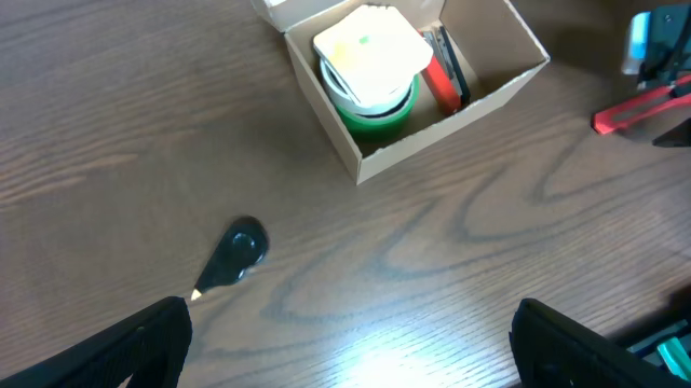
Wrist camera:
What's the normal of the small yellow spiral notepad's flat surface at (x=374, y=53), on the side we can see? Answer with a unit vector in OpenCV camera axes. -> [-0.08, -0.23, -0.97]
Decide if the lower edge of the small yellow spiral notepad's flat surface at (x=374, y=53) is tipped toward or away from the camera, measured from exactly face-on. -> Toward
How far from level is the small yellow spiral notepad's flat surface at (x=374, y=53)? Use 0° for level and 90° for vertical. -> 5°
